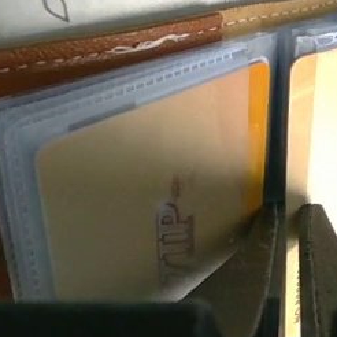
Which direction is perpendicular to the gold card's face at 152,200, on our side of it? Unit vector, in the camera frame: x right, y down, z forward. x=0.59, y=0.35, z=-0.73
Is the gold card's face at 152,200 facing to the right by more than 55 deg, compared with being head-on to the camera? nope
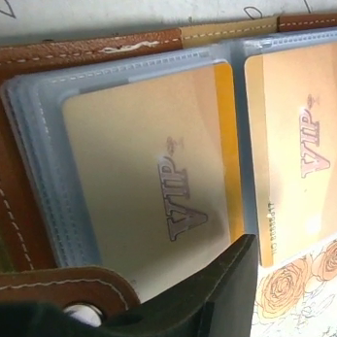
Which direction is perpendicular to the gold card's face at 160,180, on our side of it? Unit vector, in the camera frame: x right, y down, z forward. x=0.60, y=0.25, z=-0.76
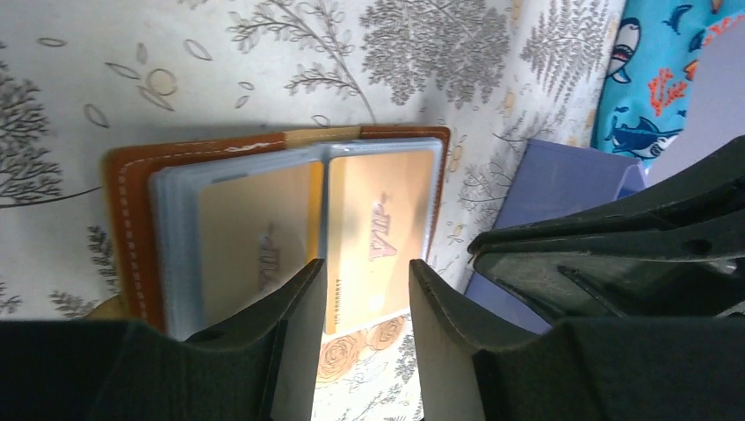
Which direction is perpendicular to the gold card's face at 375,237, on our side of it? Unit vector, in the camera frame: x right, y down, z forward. x=0.64, y=0.32, z=-0.70
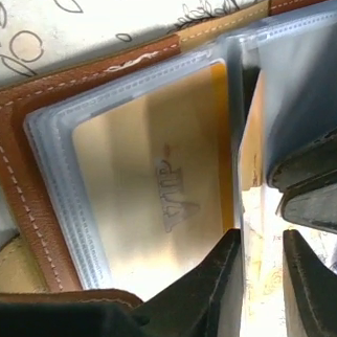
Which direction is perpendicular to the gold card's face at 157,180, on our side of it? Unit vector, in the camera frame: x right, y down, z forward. x=0.60, y=0.41, z=-0.69
